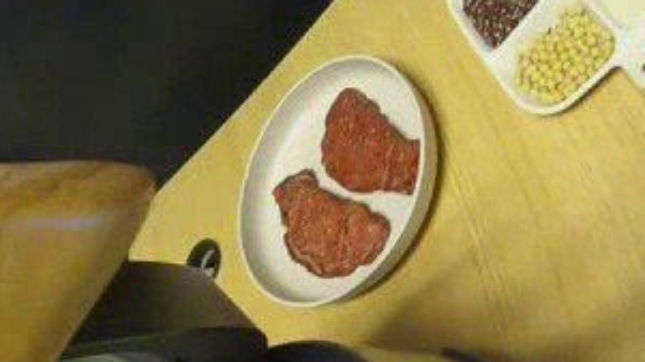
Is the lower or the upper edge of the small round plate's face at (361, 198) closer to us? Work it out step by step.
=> Normal (right, down, forward): [-0.74, -0.23, -0.63]
Result: The lower edge.
